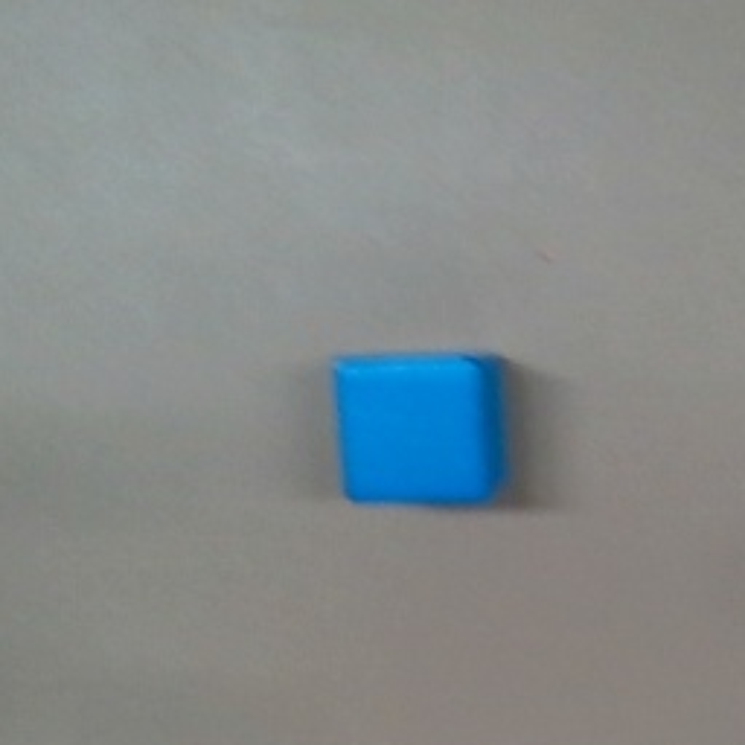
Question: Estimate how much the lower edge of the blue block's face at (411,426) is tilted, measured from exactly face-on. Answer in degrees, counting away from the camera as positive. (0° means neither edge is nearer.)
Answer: 4

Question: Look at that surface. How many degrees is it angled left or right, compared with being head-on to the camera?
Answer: 12° left

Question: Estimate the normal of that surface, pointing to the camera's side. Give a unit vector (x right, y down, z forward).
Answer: (-0.24, 0.03, -0.97)

